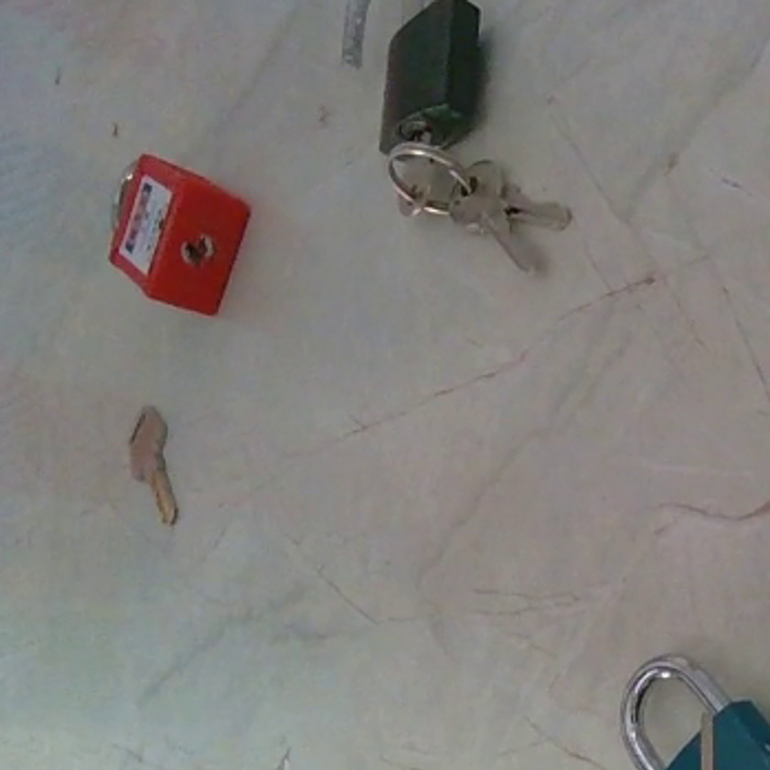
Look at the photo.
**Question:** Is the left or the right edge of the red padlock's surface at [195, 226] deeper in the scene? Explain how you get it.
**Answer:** Normal (right, down, forward): [0.41, 0.30, -0.86]
Result: right

